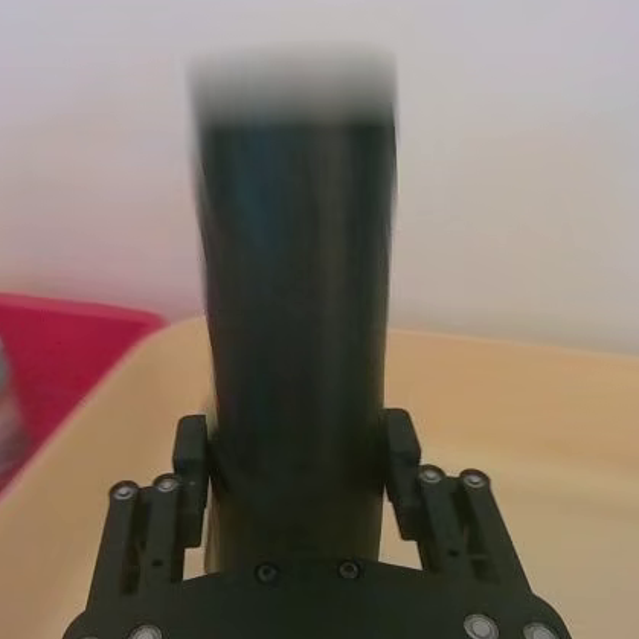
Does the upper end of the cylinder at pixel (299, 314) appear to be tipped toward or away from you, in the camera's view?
Toward
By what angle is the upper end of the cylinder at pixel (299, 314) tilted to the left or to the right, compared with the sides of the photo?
1 degree right
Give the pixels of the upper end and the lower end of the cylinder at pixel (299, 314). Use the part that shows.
(302, 55) and (296, 572)
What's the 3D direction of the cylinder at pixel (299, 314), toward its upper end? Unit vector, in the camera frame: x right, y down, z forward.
(0.03, -0.91, -0.41)
